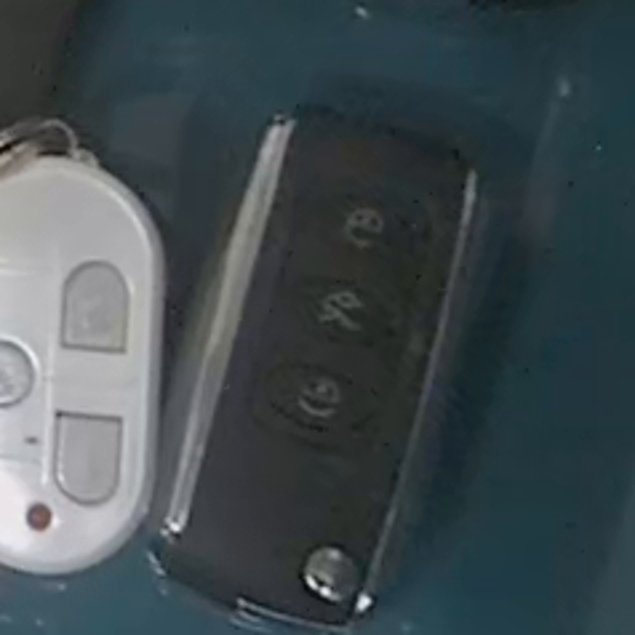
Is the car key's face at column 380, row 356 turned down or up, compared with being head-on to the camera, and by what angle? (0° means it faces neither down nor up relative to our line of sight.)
up by 8°
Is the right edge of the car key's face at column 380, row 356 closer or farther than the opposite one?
farther
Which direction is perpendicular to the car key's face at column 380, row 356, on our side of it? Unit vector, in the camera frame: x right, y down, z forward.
(0.18, -0.15, -0.97)
